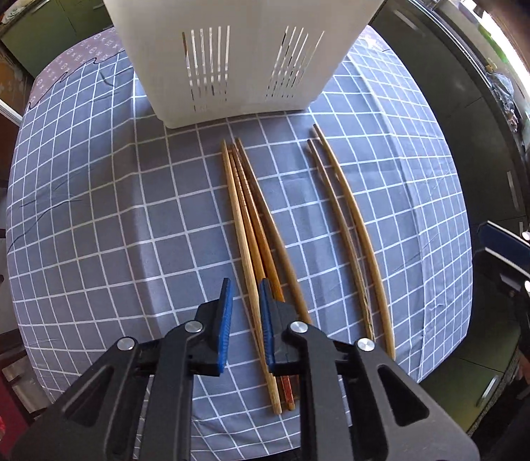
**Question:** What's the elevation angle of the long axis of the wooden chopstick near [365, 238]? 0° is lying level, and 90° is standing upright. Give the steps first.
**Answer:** Ends: upper [314, 124]; lower [391, 359]
Axis, lower to upper (right, down, forward): x=-0.37, y=-0.93, z=0.03
Up: x=0.18, y=-0.09, z=-0.98
Result: 0 deg

